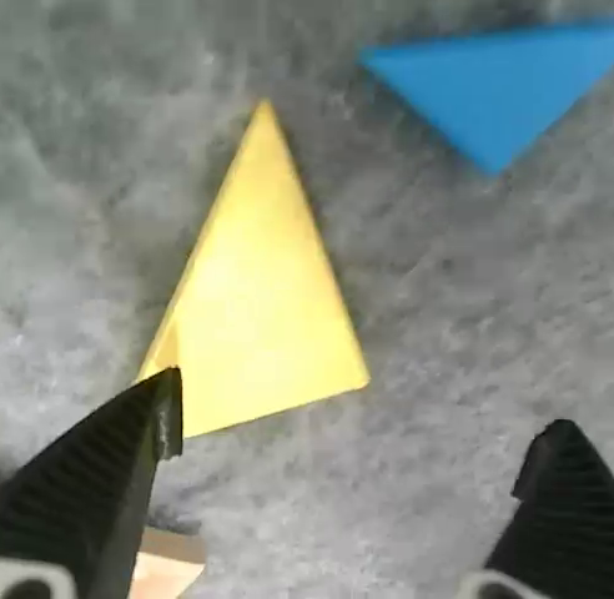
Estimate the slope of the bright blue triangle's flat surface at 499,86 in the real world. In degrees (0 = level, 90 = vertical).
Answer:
2°.
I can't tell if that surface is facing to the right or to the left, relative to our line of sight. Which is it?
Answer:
To the right.
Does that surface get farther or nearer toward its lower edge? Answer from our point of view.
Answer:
Farther.
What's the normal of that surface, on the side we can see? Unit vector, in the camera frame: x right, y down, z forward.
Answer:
[0.18, 0.61, -0.77]
